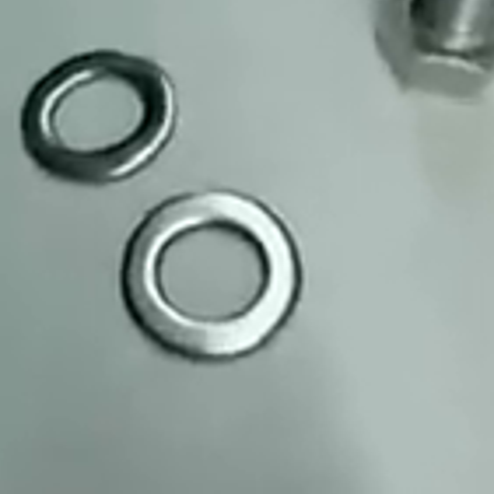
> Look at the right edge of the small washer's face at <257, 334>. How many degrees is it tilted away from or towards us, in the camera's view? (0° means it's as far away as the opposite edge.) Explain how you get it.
Normal (right, down, forward): [0.02, -0.41, -0.91]
Result: away by 2 degrees
